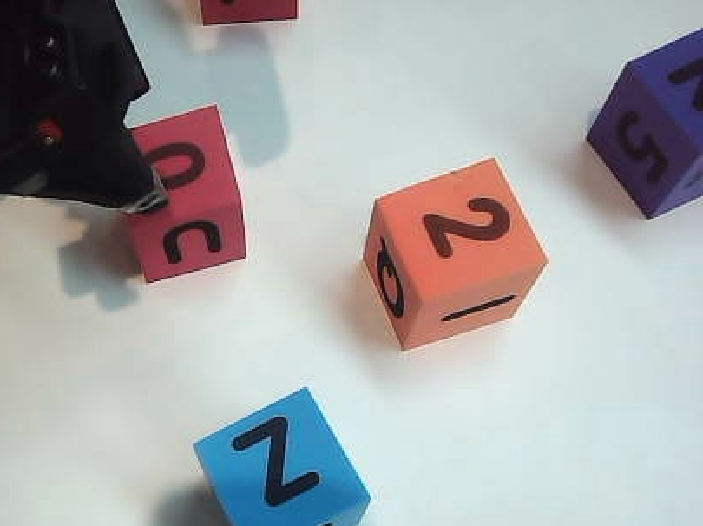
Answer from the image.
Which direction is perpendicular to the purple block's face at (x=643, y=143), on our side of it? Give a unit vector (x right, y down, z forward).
(-0.88, 0.39, -0.29)
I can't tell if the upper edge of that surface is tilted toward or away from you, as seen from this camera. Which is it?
toward
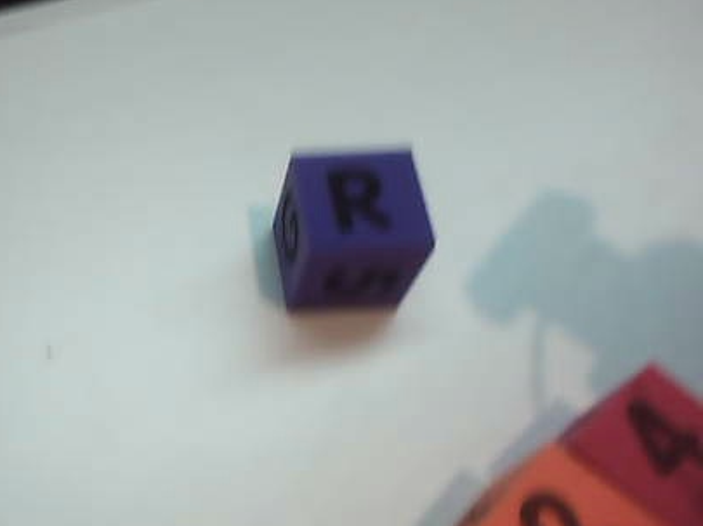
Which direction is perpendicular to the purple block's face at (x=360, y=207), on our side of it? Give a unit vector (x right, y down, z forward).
(0.23, -0.55, -0.80)
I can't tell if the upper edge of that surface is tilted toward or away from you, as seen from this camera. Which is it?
away
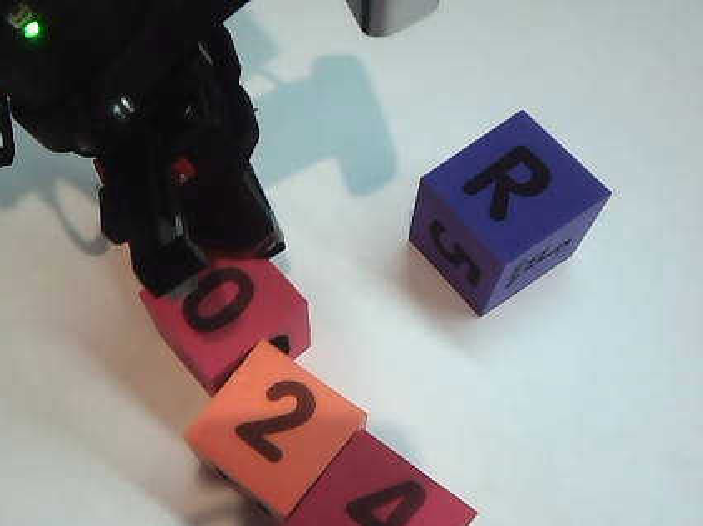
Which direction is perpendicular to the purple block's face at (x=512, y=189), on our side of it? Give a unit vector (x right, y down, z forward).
(0.01, -0.45, -0.89)
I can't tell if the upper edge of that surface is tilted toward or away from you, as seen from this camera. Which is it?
away
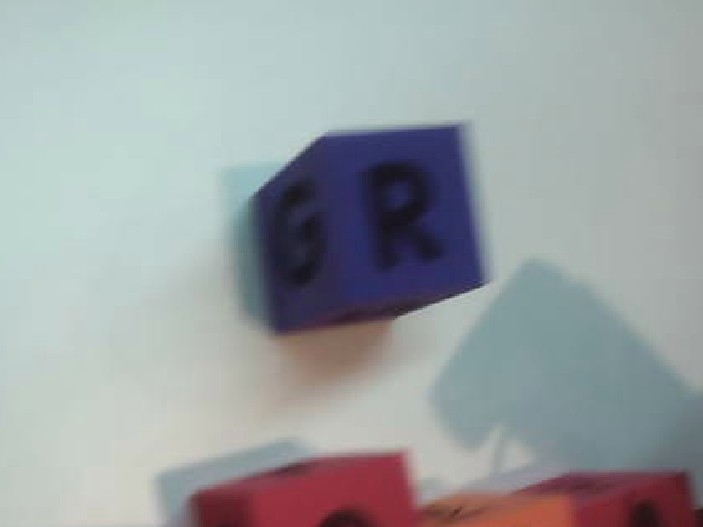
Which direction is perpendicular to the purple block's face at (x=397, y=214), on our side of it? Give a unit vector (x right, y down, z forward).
(0.49, -0.23, -0.84)
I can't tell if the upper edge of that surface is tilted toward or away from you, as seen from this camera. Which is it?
away
